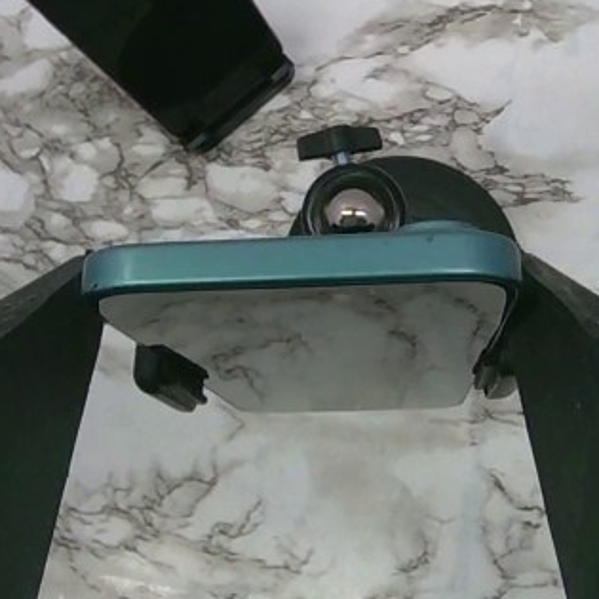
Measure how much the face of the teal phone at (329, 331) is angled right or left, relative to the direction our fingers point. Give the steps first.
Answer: Normal (right, down, forward): (-0.01, 0.96, -0.27)
Fingers: (0.02, -0.86, 0.51)
Result: 0 degrees.
